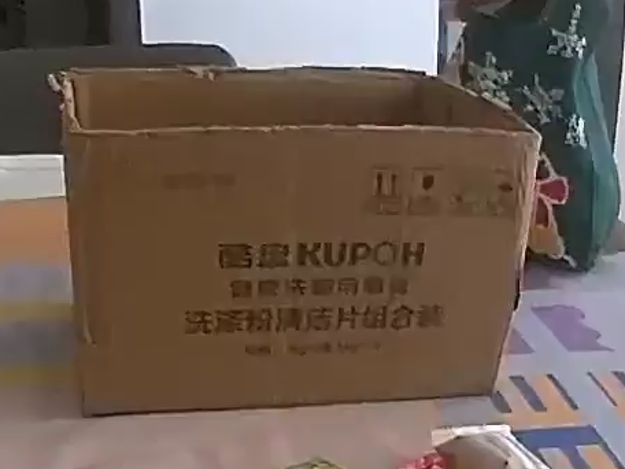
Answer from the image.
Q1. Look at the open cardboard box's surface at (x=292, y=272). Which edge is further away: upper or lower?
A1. lower

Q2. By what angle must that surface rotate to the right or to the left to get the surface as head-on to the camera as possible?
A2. turn it left by 14 degrees

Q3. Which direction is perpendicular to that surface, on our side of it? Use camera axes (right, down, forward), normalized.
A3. (0.24, 0.38, -0.89)

